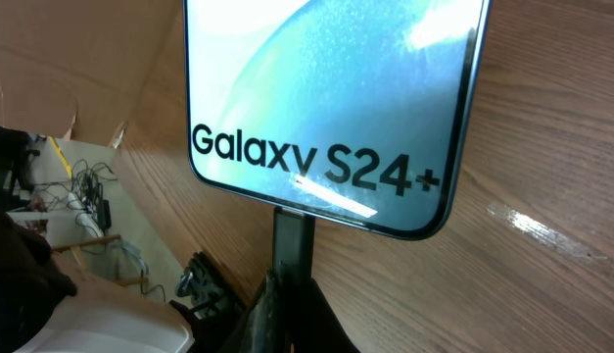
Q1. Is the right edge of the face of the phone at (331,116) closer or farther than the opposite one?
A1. closer

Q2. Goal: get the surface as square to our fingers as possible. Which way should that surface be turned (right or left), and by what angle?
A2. turn it 26 degrees right

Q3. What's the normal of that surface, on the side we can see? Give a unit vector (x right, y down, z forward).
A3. [-0.42, 0.20, -0.89]

